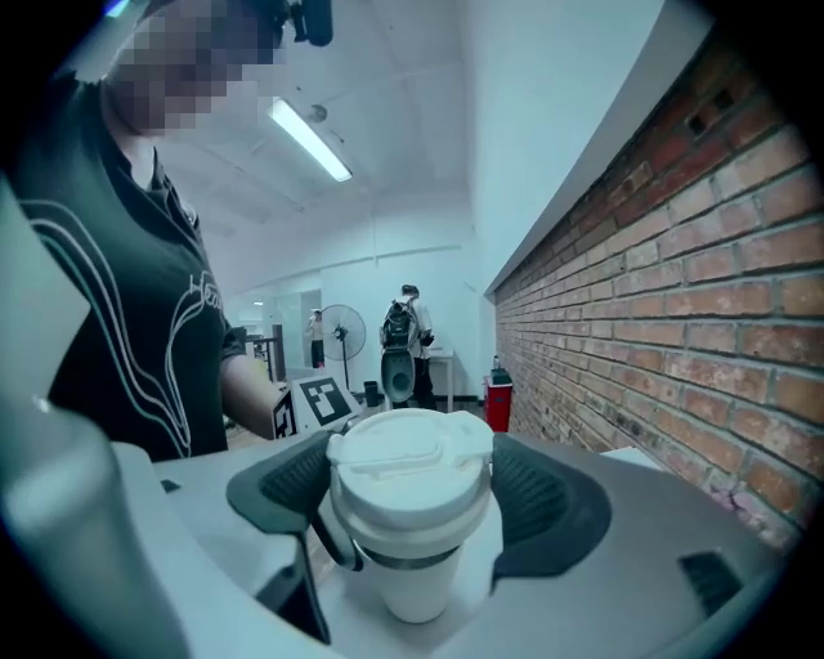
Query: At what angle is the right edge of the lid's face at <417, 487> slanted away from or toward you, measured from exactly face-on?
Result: Toward by 4 degrees.
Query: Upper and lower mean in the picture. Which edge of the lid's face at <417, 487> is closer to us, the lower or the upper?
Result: Lower.
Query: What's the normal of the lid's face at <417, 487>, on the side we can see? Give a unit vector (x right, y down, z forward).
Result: (-0.08, -0.93, -0.35)
